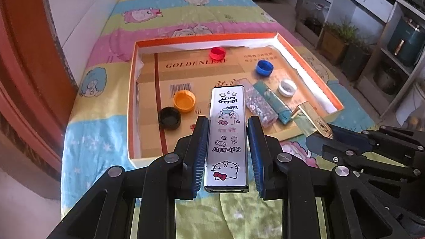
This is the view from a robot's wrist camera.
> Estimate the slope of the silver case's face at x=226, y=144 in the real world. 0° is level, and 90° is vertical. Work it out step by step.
Normal (right, down, forward): [-0.15, -0.58, -0.80]
Up: [0.07, -0.58, -0.81]
Result: 12°
